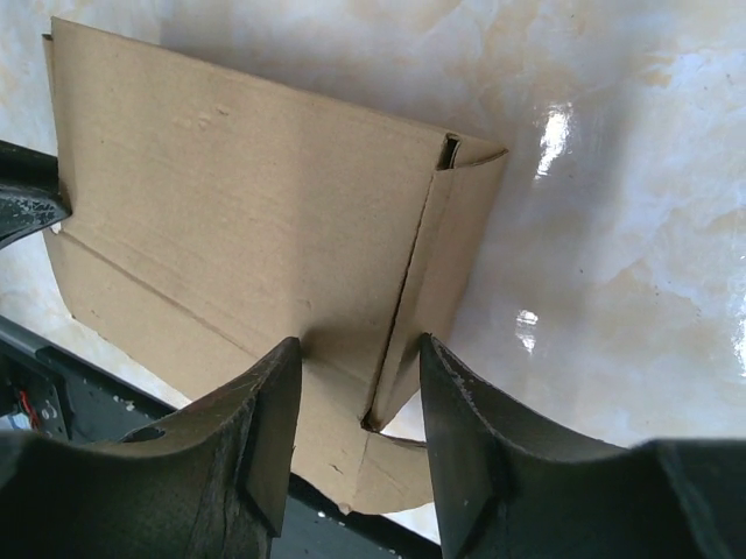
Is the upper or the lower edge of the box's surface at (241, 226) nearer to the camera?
upper

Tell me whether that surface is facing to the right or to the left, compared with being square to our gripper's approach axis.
left

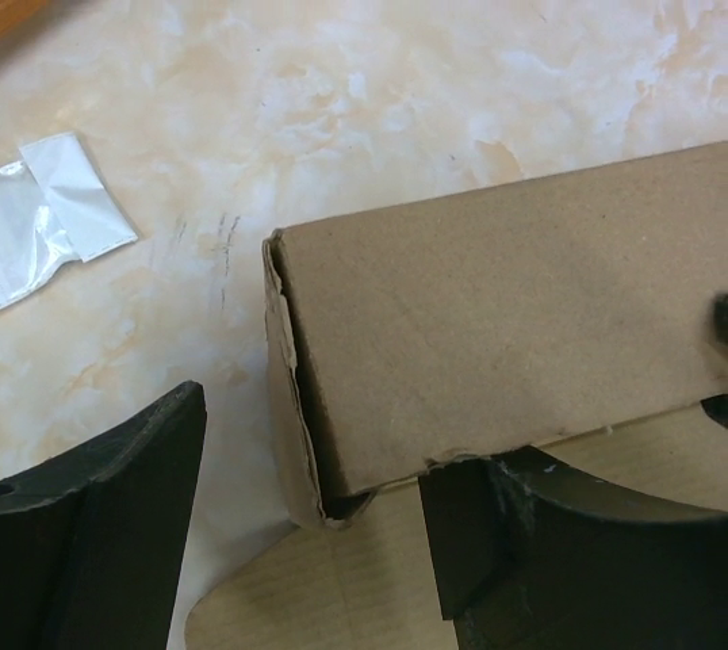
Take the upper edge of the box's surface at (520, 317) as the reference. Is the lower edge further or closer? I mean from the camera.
closer

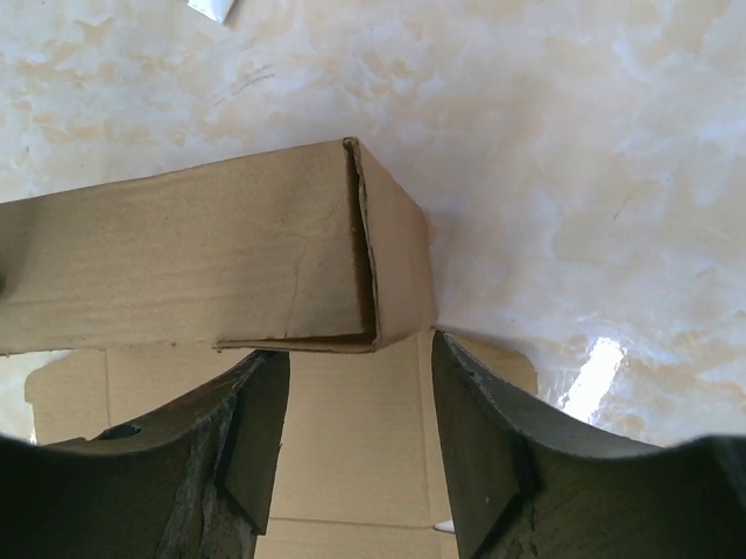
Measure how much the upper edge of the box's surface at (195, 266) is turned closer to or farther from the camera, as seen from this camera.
6° farther

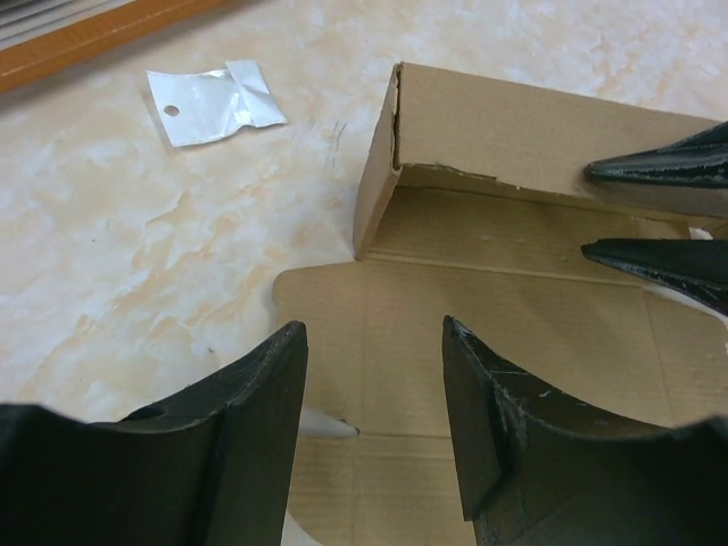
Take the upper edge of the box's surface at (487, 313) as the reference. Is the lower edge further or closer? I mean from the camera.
closer

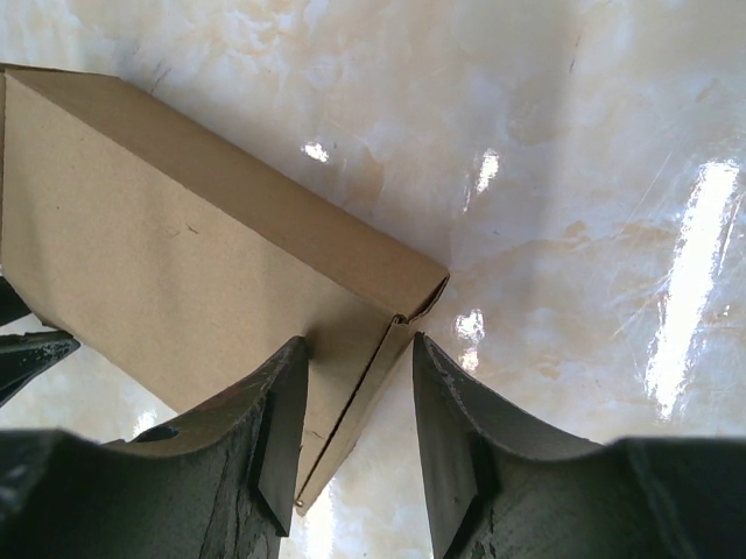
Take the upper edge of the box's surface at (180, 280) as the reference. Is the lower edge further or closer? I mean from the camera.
further

